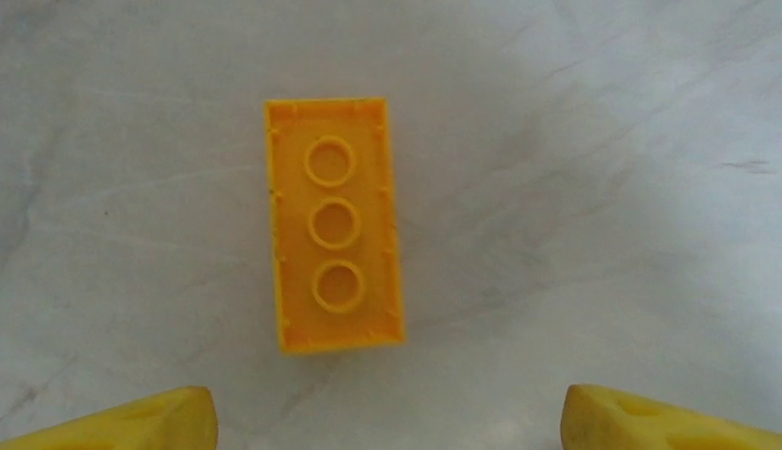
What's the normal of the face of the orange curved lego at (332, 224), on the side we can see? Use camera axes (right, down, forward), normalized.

[0.17, -0.06, -0.98]

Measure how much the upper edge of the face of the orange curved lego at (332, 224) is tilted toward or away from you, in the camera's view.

Away by 3°

